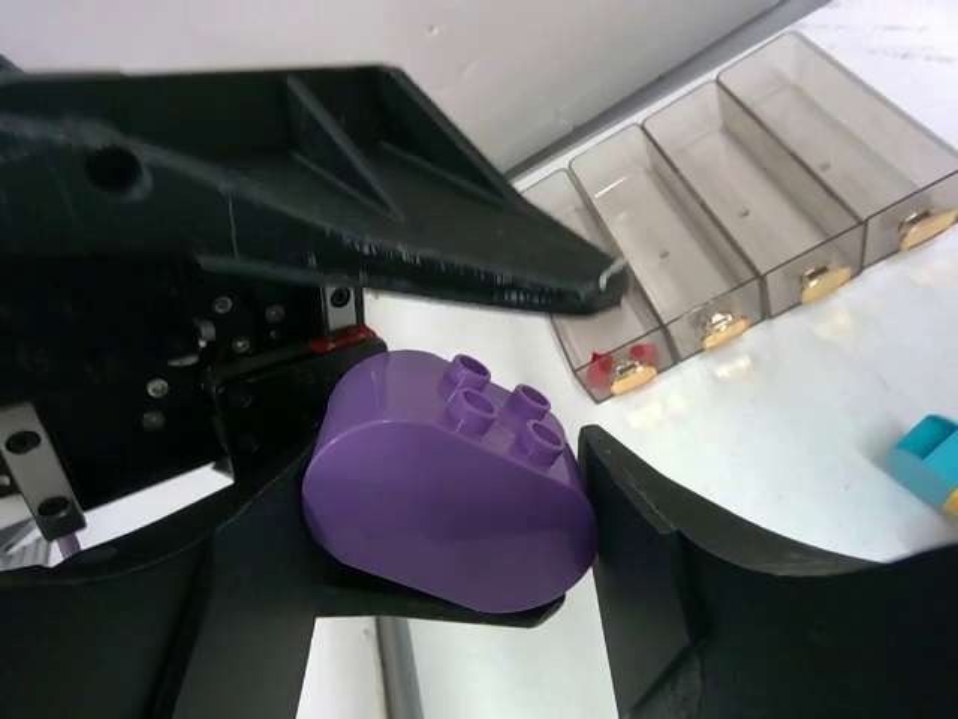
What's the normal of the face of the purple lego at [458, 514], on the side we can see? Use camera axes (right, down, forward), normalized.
(0.06, 0.28, -0.96)

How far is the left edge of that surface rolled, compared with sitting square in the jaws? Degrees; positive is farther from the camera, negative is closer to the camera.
-4

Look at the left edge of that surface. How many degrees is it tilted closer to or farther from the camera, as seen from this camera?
2° closer

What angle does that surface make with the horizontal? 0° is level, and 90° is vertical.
53°

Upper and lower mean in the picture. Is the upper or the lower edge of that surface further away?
Lower

